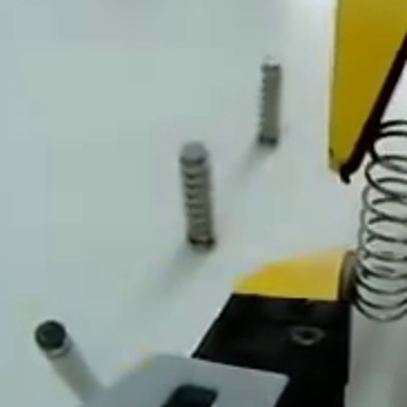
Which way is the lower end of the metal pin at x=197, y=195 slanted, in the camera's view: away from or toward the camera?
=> Away from the camera.
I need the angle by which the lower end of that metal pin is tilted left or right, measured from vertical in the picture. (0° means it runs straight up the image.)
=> Right by 6°.
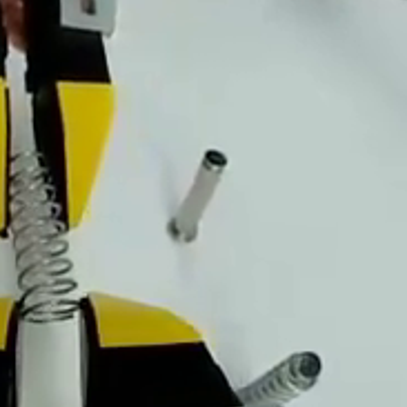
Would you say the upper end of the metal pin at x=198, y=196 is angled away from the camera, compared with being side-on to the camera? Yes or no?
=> No.
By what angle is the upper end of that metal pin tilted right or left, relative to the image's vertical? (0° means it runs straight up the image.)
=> Right by 25°.
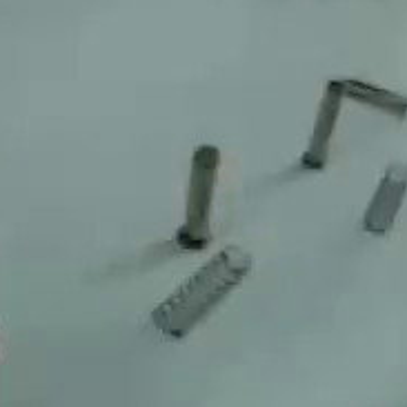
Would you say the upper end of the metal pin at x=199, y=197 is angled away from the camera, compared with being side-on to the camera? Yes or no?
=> No.
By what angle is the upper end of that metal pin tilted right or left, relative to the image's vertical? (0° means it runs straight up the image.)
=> Right by 8°.
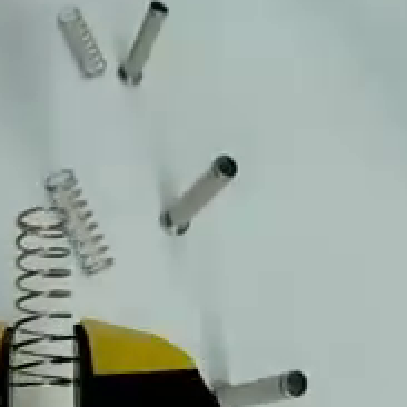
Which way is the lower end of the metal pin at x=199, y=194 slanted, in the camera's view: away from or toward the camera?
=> Away from the camera.
